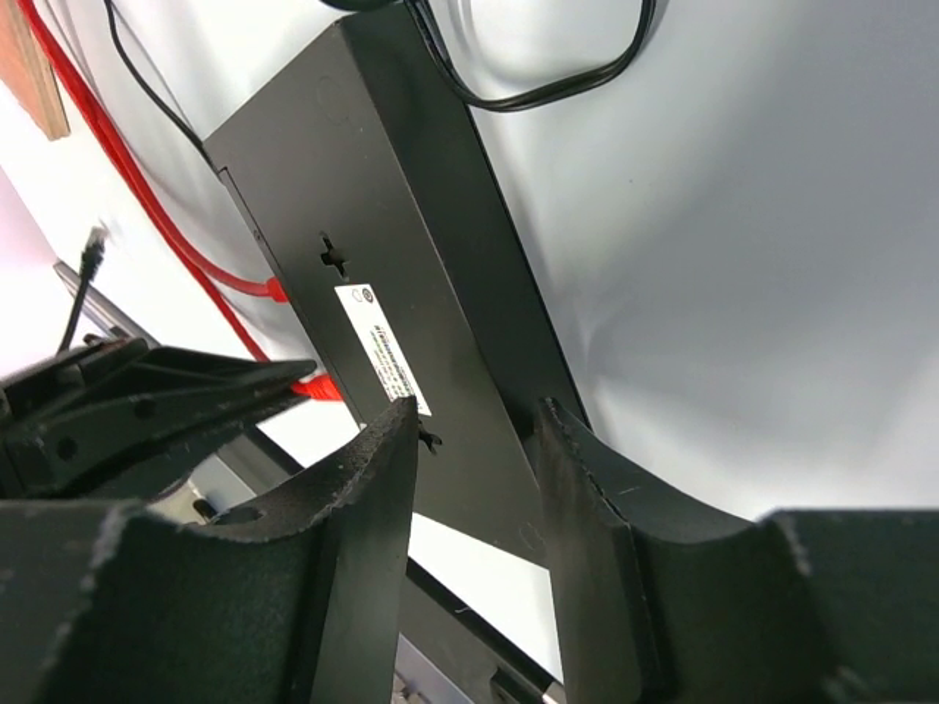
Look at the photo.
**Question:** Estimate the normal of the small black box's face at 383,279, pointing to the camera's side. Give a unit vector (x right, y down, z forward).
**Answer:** x=-0.69, y=0.46, z=-0.56

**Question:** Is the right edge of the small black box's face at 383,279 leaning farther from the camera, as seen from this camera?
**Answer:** no

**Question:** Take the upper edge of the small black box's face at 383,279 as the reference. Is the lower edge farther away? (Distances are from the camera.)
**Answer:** yes

